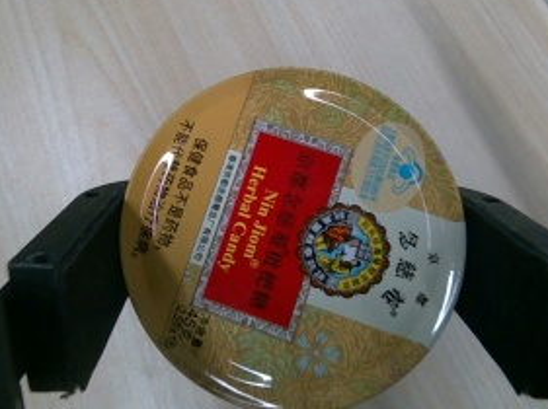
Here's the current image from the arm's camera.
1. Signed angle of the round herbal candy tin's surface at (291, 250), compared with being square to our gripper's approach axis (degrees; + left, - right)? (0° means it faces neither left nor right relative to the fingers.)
5
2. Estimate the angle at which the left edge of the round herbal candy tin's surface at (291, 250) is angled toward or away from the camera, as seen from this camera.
Toward by 3°
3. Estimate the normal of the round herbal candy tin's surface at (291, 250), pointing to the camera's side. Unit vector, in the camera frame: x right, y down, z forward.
[0.01, -0.09, -1.00]
